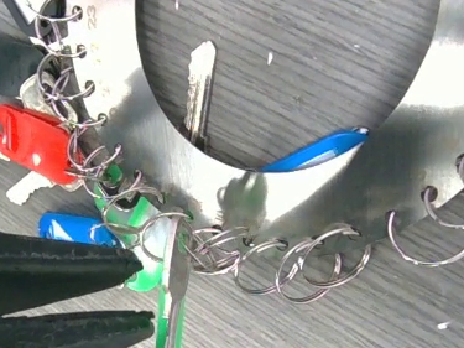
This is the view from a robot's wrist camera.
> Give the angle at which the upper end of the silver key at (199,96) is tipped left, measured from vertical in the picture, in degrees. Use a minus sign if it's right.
-6
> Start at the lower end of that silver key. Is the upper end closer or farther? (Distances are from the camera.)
closer
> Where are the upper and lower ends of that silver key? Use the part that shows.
(204,40) and (194,148)
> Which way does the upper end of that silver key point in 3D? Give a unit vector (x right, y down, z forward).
[0.12, -0.95, -0.29]
